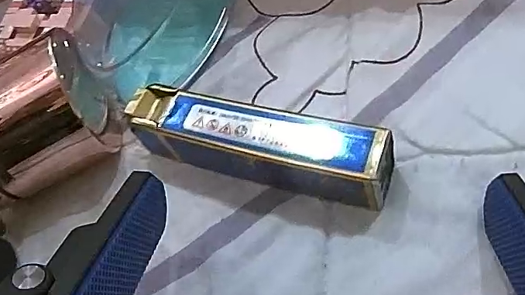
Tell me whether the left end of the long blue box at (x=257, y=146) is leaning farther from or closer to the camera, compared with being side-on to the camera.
farther from the camera
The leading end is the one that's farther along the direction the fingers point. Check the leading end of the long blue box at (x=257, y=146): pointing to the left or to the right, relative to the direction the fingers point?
to the left
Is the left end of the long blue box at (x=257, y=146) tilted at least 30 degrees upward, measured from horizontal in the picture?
no
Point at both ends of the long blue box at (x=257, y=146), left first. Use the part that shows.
(x=124, y=109) and (x=392, y=177)
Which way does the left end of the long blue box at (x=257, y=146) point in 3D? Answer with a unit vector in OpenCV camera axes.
[-0.89, -0.22, 0.40]
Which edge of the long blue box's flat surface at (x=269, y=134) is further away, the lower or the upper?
the upper edge
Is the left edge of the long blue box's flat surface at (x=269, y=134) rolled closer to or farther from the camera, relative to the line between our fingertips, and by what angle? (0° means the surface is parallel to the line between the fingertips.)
farther from the camera by 10 degrees
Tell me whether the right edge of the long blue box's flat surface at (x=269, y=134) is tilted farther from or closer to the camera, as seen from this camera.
closer to the camera
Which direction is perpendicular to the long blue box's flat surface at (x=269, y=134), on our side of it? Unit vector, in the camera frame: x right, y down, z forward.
[-0.27, -0.48, -0.84]
